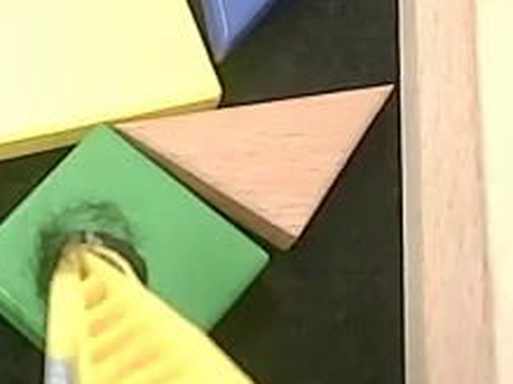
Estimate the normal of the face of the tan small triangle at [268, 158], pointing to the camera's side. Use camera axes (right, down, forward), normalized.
[0.32, -0.38, -0.87]
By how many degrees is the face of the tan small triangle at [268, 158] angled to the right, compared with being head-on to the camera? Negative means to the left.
21
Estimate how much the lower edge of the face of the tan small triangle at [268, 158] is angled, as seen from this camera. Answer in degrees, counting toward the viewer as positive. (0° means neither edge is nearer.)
26
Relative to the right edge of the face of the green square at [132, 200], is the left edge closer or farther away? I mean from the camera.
Closer
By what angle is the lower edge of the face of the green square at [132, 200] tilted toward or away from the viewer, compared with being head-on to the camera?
19 deg toward the viewer
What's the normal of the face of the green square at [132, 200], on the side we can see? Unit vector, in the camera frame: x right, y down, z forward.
[0.27, -0.32, -0.91]
